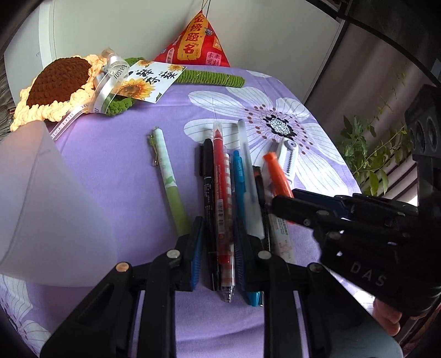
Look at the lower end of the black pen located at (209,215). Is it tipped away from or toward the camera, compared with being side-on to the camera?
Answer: Toward.
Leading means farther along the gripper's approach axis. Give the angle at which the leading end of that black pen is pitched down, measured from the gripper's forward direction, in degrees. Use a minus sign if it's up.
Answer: -44
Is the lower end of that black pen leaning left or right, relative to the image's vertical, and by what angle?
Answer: 4 deg right.
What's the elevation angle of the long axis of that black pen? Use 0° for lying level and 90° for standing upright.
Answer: 1 deg.
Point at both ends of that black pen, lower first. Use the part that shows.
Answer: (215,290) and (205,138)
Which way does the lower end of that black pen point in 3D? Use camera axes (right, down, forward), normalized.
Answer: (0.08, 0.85, -0.52)
